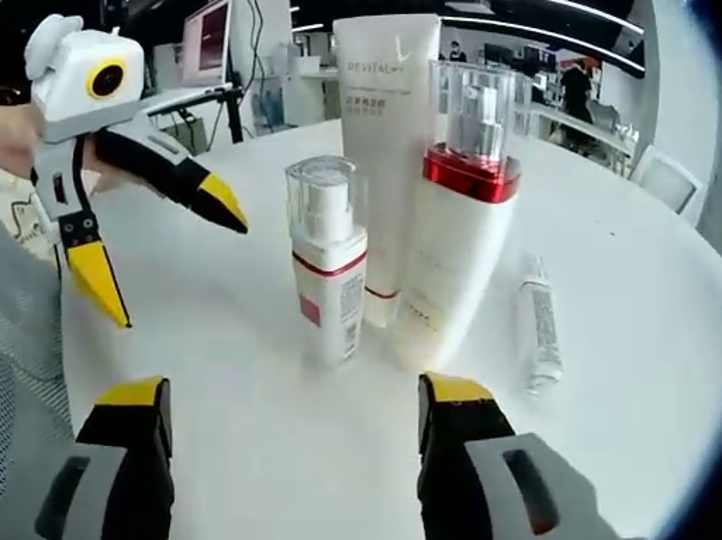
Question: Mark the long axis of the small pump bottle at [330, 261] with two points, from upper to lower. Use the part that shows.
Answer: [319, 155] and [337, 367]

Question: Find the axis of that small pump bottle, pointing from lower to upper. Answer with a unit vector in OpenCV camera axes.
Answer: [-0.02, -0.83, -0.56]

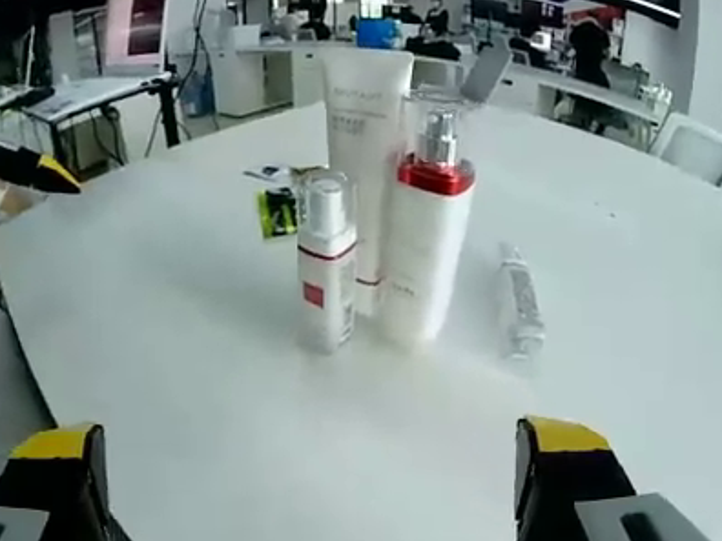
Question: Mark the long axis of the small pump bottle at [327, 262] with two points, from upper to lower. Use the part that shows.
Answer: [327, 172] and [327, 352]

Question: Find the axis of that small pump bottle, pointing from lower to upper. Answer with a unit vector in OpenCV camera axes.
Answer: [0.05, -0.86, -0.51]

